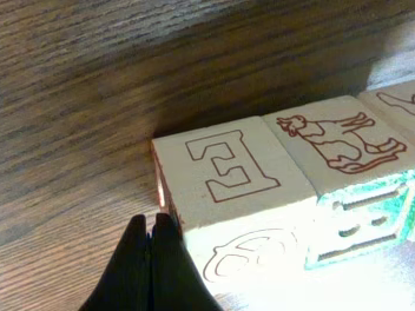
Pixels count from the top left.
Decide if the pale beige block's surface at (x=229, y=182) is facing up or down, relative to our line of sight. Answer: up
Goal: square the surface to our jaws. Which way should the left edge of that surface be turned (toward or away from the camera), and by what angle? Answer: turn it 6° toward the camera
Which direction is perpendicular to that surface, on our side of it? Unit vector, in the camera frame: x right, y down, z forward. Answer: [-0.02, -0.73, -0.68]
